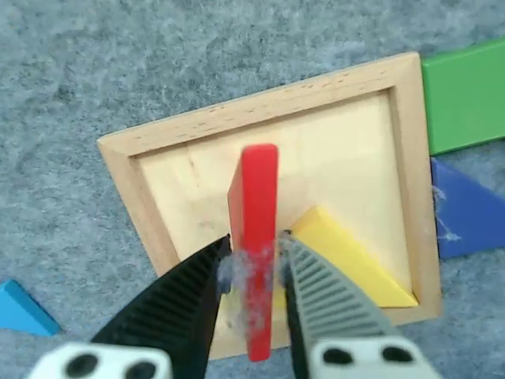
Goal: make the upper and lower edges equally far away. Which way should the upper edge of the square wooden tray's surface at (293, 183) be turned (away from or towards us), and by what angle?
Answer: Turn it away from us by 22 degrees
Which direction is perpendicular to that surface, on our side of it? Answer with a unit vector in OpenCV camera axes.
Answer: x=-0.02, y=0.38, z=-0.92
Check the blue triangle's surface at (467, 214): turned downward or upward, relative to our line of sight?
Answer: Downward
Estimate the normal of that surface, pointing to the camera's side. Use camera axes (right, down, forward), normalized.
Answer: x=-0.14, y=0.38, z=-0.92
